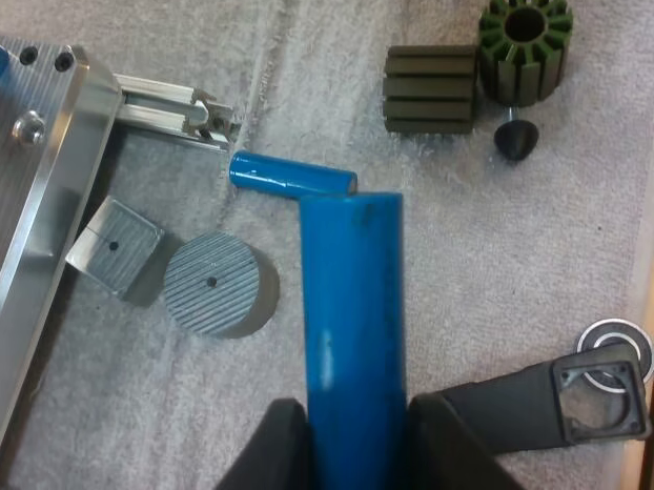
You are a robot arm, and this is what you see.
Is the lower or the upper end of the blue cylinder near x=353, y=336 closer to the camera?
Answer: upper
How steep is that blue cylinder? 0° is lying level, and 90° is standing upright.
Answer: 19 deg
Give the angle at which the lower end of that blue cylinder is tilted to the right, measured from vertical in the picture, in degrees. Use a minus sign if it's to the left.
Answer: 1
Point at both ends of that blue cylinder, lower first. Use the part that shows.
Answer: x=355, y=489 and x=351, y=194
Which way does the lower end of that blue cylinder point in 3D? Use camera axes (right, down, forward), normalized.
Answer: [0.02, 0.99, 0.12]
